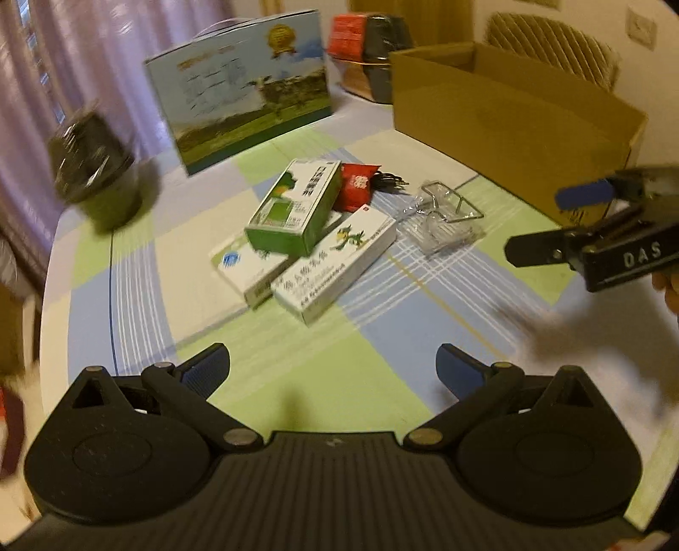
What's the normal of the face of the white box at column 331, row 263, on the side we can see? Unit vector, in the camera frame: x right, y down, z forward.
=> (-0.08, -0.58, -0.81)
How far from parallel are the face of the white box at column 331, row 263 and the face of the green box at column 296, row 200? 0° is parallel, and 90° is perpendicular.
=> 3 deg
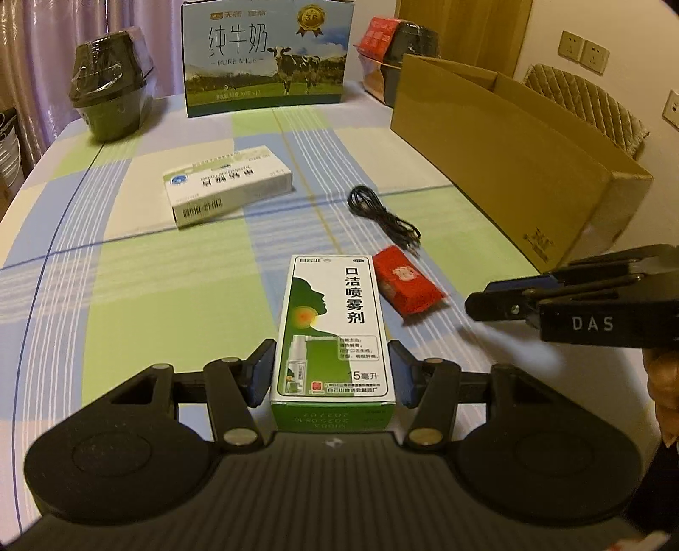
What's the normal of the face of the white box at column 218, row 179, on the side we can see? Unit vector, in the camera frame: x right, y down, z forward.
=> (0.13, -0.64, -0.76)
